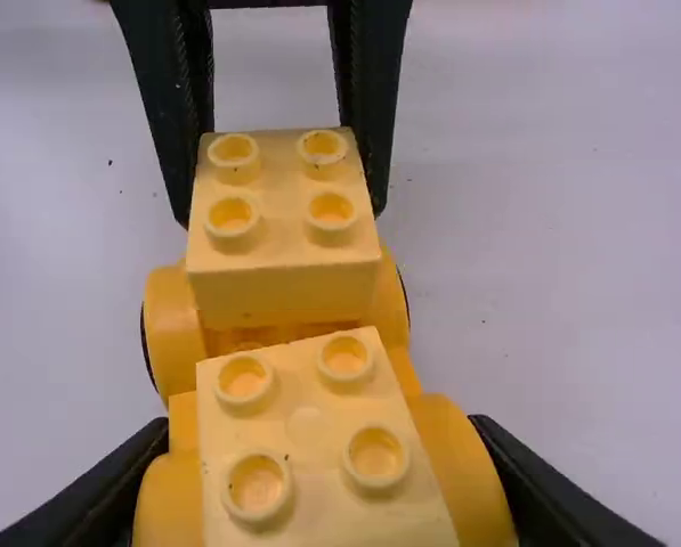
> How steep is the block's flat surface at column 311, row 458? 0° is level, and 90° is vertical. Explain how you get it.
Normal (right, down, forward): x=0.04, y=-0.68, z=-0.73
Up: x=0.01, y=-0.69, z=-0.72
Result: 2 deg
